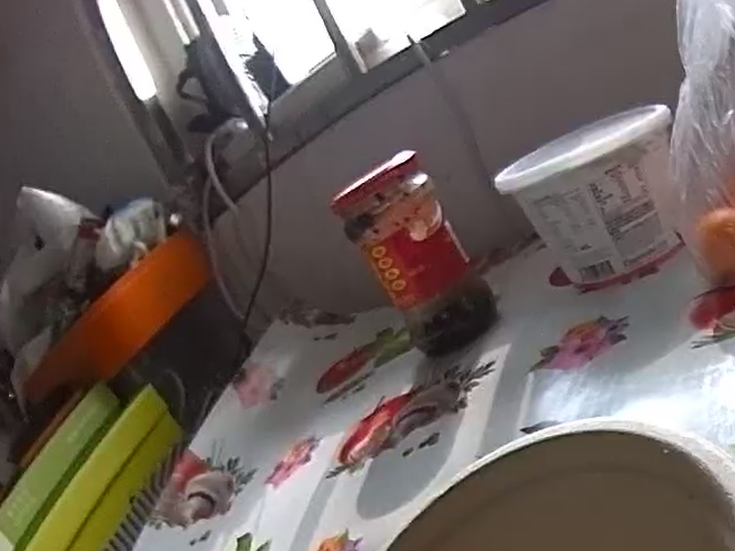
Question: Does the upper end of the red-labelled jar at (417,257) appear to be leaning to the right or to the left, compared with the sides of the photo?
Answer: To the left.

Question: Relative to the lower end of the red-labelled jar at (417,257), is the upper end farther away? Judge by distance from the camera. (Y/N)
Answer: N

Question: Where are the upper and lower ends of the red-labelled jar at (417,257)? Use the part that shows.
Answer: (366,173) and (470,341)

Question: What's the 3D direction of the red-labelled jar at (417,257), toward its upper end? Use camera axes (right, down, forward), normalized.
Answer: [-0.57, -0.81, -0.15]

